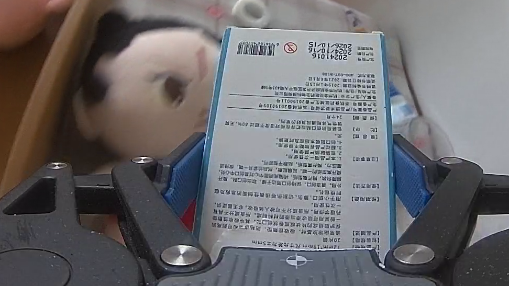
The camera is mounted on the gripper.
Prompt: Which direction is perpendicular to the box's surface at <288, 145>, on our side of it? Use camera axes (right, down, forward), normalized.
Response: x=-0.09, y=-0.29, z=-0.95

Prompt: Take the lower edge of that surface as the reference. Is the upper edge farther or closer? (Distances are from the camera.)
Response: farther

